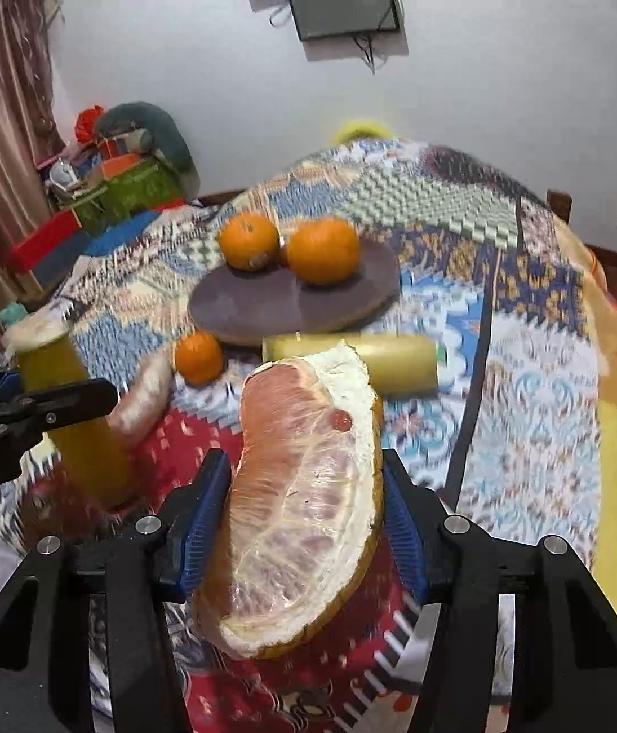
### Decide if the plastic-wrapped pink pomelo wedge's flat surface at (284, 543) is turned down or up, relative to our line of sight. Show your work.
Normal (right, down, forward): x=-0.20, y=-0.68, z=-0.71
Result: up

